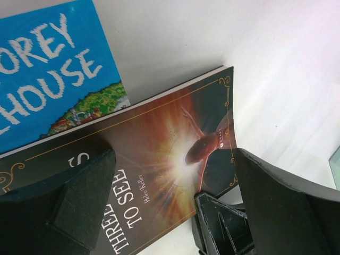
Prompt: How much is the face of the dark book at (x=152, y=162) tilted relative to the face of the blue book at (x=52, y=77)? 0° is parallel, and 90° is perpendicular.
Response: 3°

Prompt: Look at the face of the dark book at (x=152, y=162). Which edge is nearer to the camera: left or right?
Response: Left

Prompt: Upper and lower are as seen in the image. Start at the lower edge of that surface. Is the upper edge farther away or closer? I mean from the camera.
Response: Closer

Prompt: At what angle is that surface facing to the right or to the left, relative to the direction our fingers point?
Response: Right by 37°

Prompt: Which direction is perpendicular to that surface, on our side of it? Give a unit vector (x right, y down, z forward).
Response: [0.54, 0.34, -0.77]

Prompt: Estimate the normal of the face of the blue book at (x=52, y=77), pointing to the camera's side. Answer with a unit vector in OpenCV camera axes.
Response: [0.50, 0.36, -0.79]

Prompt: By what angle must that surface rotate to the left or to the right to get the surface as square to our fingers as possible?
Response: Turn it left by 34°

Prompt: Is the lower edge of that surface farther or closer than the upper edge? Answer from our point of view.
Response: Farther

